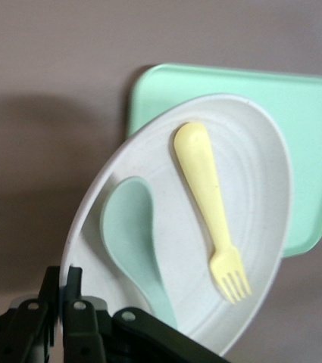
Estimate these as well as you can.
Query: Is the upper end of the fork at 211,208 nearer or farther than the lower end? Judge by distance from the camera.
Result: Nearer.
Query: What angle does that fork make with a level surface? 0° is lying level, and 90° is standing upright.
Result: 0°.
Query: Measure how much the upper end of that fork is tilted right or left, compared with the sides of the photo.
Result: 17° left.
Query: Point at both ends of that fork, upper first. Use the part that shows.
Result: 186,123 and 239,302
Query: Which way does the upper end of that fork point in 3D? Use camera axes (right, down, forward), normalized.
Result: [-0.30, -0.82, -0.49]
